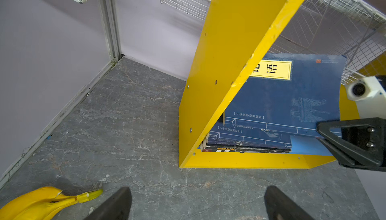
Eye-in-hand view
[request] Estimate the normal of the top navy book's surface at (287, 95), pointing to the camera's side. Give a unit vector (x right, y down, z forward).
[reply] [-0.04, -0.17, -0.98]
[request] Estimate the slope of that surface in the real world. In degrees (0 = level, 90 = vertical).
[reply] 34°.
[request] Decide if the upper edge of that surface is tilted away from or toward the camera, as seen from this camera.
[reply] Away.
